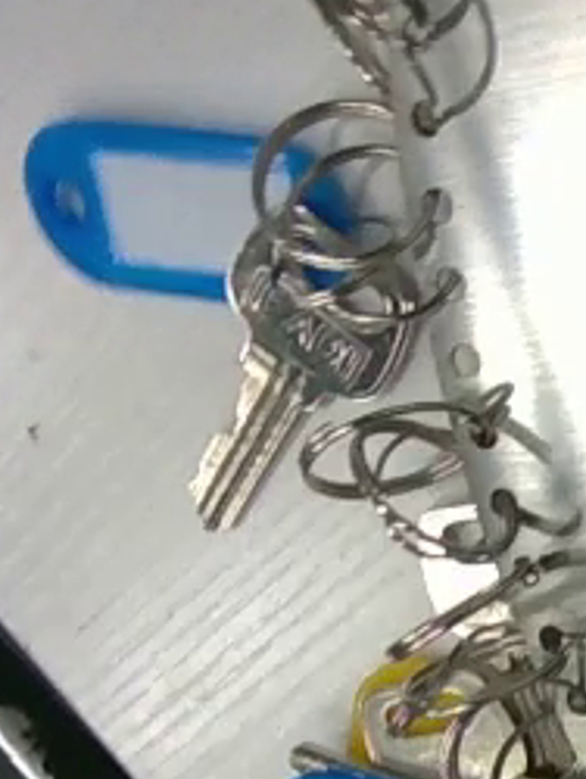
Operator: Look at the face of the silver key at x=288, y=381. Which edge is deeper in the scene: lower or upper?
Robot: lower
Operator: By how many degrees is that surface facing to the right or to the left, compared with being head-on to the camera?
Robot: left by 41 degrees
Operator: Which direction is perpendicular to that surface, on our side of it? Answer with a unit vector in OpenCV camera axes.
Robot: (-0.64, 0.17, -0.75)
